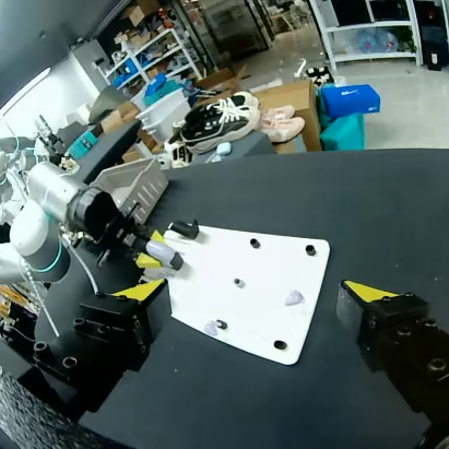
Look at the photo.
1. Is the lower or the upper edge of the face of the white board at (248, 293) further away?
the upper edge
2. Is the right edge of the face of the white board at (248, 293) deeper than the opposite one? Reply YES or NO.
NO
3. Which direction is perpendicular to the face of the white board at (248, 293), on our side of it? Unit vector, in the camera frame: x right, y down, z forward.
[-0.47, -0.56, -0.68]
